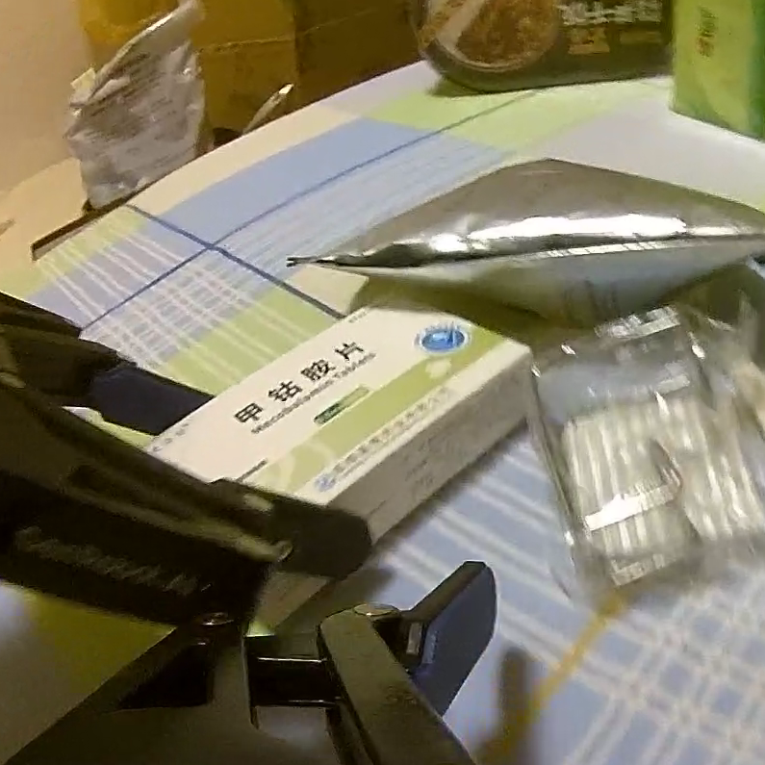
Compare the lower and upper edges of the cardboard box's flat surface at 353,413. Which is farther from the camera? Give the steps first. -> Normal (right, down, forward): [-0.13, -0.80, -0.58]
Result: the upper edge
